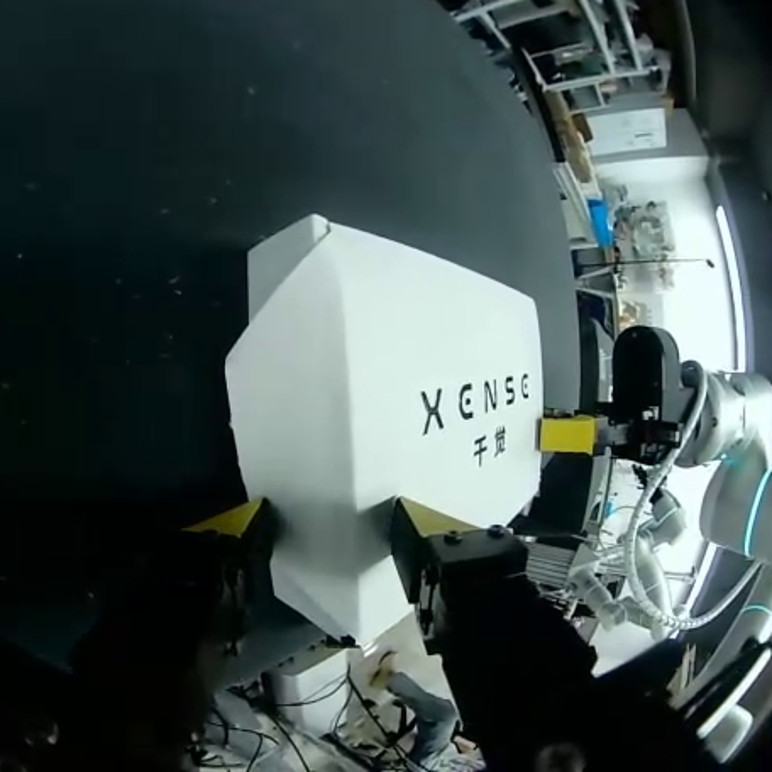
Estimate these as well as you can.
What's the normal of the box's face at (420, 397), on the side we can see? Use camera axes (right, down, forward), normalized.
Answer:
x=0.76, y=0.02, z=-0.65
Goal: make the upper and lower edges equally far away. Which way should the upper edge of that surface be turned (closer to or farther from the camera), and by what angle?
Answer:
turn it 4° farther from the camera
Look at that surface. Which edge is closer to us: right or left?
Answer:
left
